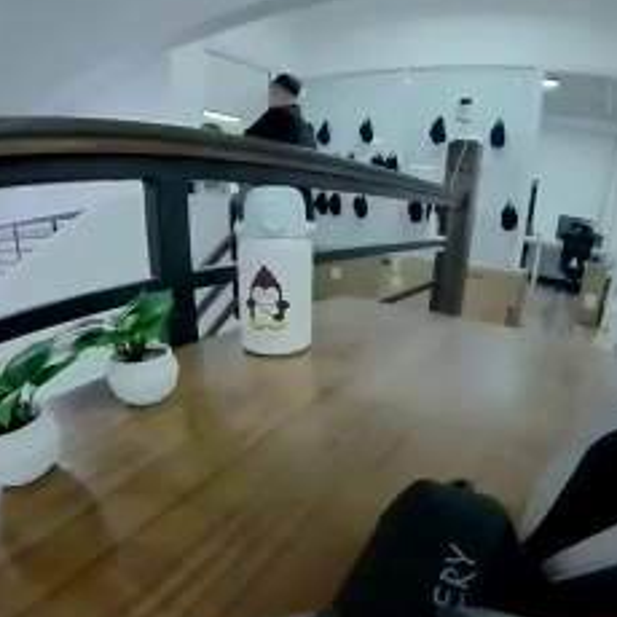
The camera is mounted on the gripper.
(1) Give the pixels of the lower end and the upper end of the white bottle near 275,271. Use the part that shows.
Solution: 277,352 and 275,186
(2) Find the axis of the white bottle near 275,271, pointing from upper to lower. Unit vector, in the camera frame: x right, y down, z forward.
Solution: [0.00, 0.99, 0.12]
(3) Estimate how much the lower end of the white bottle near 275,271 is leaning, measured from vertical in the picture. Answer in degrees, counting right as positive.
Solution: 1
